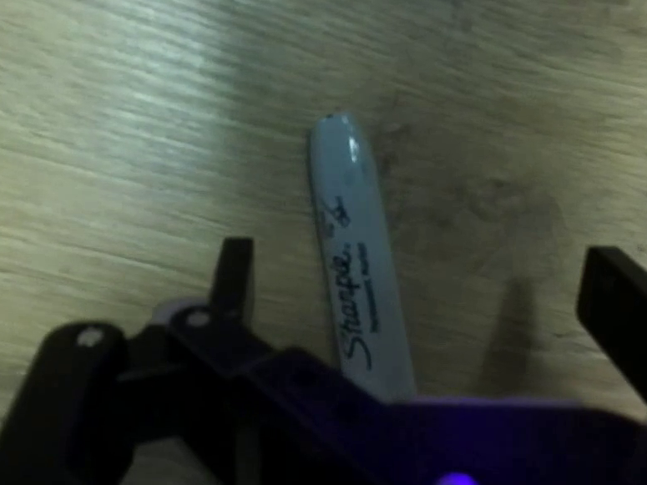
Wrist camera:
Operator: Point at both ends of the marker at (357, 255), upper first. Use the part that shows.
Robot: (331, 114) and (384, 403)
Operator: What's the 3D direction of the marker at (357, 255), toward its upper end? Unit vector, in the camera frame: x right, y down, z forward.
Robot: x=-0.18, y=-0.98, z=-0.09
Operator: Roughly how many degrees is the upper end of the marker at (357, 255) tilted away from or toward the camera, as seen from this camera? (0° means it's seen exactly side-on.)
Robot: toward by 7 degrees
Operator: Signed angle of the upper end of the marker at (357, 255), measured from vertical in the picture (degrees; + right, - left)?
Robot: -11
